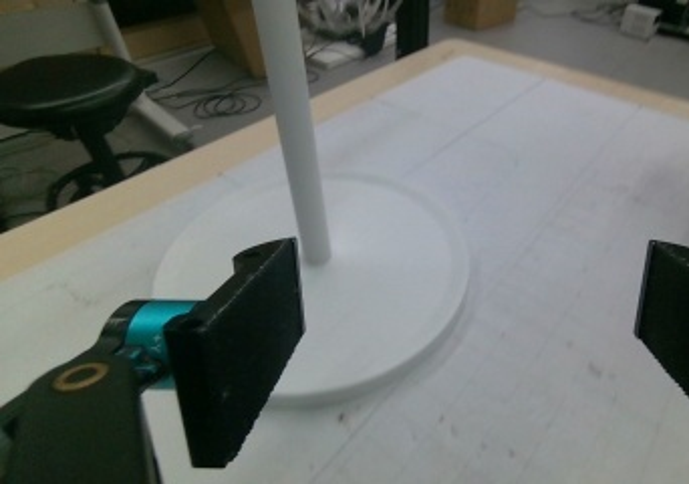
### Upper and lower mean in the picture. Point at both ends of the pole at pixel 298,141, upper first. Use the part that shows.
275,0 and 318,264

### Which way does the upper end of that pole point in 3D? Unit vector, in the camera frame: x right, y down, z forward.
(-0.07, -0.73, -0.68)

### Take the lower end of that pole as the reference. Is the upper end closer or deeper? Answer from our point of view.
Closer.

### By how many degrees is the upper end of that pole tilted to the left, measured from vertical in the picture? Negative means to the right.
9

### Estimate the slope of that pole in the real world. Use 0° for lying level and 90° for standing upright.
89°.

